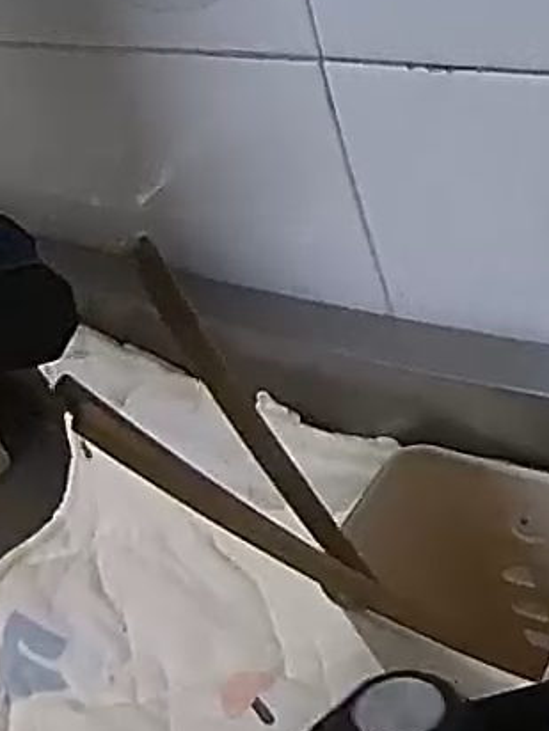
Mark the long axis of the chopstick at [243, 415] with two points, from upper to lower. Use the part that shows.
[135, 240] and [364, 580]
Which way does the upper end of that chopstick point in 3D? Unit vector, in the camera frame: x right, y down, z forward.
x=-0.46, y=-0.72, z=-0.52
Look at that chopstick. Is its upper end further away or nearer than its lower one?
nearer
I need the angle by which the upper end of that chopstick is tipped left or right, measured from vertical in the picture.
34 degrees left
